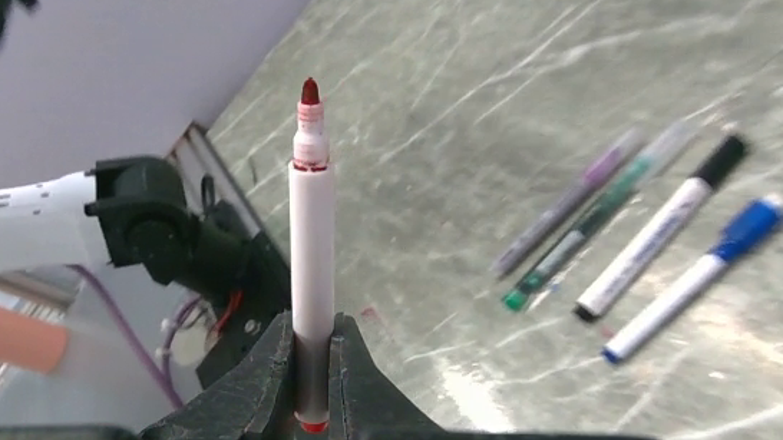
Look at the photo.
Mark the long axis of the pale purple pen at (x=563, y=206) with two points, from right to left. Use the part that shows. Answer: (x=640, y=130) and (x=494, y=275)
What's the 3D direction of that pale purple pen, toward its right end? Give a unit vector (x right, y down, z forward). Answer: x=0.69, y=-0.72, z=-0.06
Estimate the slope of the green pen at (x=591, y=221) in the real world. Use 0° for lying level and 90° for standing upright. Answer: 2 deg
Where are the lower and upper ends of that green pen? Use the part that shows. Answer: (x=507, y=307) and (x=687, y=123)
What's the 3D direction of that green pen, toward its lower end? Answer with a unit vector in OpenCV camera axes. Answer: x=-0.67, y=0.74, z=0.03
